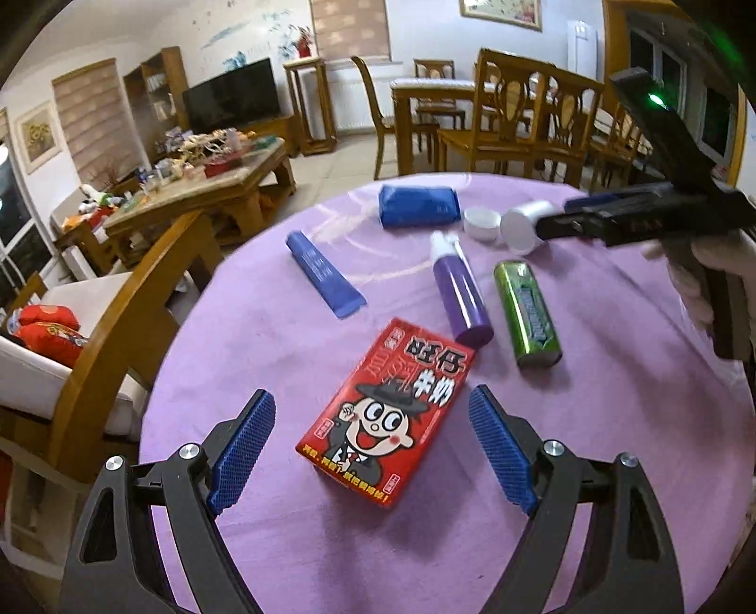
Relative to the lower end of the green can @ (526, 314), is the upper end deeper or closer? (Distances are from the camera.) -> deeper
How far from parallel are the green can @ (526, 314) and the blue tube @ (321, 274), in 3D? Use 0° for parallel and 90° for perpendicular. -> 43°
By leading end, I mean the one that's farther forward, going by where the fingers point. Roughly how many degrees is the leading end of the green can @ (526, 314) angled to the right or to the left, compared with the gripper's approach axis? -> right by 5°
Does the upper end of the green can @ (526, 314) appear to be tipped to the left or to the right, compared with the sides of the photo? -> left
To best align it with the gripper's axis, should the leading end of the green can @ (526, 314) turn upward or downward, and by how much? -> turn it down by 35°
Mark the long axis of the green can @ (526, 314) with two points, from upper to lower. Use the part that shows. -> (506, 259) and (542, 370)
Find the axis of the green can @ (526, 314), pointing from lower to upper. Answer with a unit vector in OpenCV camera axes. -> x=0.06, y=-0.75, z=0.66
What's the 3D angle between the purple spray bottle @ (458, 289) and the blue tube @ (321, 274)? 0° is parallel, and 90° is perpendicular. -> 39°
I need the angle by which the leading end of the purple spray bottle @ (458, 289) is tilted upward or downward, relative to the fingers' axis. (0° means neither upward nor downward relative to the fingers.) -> up by 31°
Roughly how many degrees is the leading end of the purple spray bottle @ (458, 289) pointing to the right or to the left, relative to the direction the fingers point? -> left by 1°
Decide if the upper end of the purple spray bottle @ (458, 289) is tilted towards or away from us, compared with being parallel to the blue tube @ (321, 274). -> away
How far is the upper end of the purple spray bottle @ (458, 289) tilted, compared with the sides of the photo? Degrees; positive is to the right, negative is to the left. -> -19
